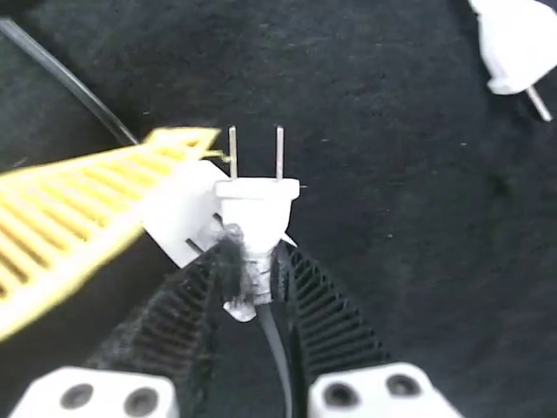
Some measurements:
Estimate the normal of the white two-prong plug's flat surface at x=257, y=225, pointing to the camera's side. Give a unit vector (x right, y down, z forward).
x=-0.02, y=0.34, z=-0.94
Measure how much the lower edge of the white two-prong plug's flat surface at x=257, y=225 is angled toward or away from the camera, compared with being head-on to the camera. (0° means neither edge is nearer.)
away by 22 deg
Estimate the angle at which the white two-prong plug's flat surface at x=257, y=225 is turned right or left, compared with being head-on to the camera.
left by 4 deg
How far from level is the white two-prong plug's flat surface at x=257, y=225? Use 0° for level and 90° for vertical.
3 deg
